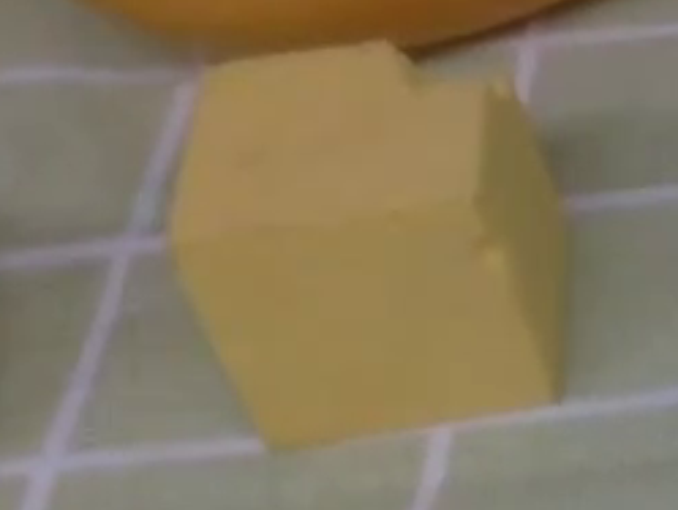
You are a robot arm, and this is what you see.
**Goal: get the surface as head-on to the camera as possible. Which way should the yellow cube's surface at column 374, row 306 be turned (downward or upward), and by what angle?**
turn it up by 42°

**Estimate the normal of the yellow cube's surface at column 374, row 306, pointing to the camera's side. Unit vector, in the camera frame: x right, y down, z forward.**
(-0.09, 0.65, -0.76)

